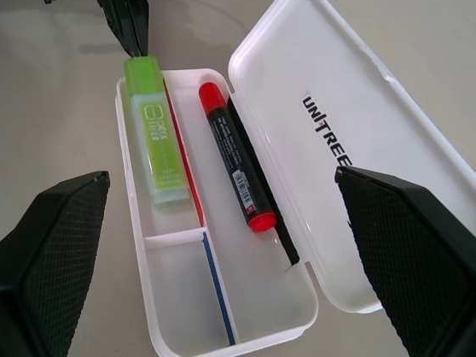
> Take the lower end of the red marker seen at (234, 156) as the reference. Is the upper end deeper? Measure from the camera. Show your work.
Ends: upper (203, 84); lower (266, 230)
Axis, lower to upper (right, down, forward): (-0.34, -0.83, 0.44)
Result: Yes
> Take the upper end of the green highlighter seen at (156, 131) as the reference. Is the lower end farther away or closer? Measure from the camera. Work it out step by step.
Ends: lower (171, 204); upper (140, 57)
Axis, upper to lower (right, down, forward): (0.28, 0.91, -0.31)
Result: Closer
